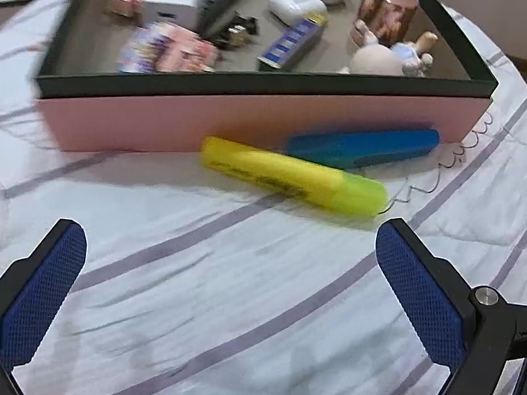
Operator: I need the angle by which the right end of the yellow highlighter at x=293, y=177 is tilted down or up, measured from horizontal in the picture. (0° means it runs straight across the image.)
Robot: down by 18°
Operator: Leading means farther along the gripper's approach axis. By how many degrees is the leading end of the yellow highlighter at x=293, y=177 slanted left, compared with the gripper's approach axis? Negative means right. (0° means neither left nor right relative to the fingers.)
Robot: 73
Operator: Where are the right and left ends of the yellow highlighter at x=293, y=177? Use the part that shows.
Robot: x=385, y=205 and x=201, y=147
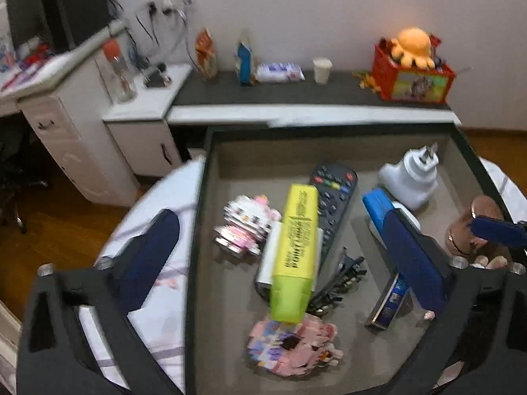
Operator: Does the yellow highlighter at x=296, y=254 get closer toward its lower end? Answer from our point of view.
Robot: yes
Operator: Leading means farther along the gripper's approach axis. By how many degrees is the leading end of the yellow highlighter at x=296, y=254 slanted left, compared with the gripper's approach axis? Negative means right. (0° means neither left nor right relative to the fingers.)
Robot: -9
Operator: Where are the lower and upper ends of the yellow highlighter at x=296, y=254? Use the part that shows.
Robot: x=287, y=322 and x=303, y=184
